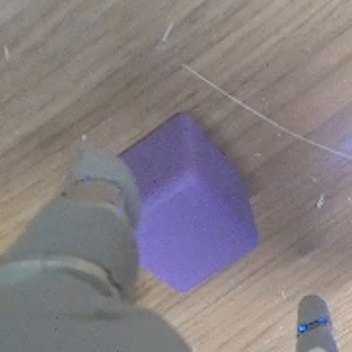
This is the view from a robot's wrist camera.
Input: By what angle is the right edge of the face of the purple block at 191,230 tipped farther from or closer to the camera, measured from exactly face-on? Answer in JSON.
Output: {"direction": "farther", "degrees": 7}
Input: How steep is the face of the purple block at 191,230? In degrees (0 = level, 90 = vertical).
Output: 3°.
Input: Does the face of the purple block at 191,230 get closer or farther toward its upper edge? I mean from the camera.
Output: Closer.
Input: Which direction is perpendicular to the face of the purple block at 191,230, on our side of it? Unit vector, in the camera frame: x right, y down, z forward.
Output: x=0.07, y=0.50, z=-0.86
